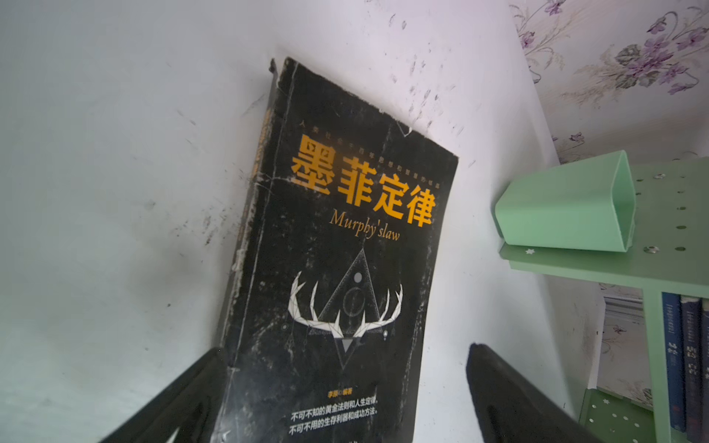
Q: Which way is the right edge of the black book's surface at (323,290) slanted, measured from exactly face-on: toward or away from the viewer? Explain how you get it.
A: Normal (right, down, forward): (0.58, -0.01, -0.81)
Result: away from the viewer
